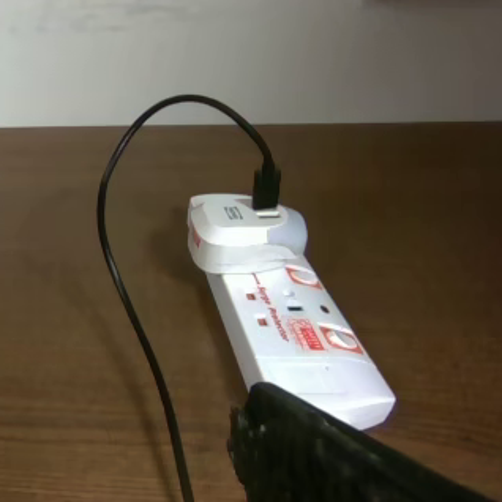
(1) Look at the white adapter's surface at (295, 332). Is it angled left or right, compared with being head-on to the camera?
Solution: right
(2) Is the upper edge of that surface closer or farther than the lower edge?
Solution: farther
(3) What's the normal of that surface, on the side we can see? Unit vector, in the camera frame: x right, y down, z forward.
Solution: (0.18, -0.78, -0.60)
